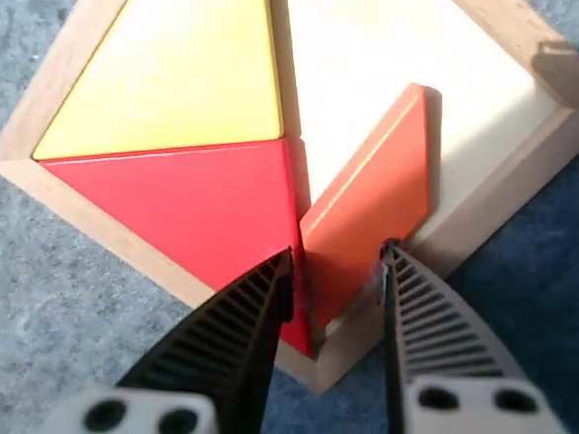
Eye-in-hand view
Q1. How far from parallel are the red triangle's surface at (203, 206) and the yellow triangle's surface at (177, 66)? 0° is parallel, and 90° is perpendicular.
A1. 3°

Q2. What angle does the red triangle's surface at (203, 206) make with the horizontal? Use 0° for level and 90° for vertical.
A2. 1°

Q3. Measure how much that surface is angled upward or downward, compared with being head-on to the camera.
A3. 21° downward

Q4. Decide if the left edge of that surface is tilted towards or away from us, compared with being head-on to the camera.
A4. away from us

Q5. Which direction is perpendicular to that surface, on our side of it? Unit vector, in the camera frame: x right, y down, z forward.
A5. (-0.11, 0.37, -0.92)

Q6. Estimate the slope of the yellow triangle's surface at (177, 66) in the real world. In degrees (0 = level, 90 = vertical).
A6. 1°

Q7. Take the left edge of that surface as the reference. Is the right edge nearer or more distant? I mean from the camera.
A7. nearer

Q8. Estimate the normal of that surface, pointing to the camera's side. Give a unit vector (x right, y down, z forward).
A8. (-0.12, 0.33, -0.94)

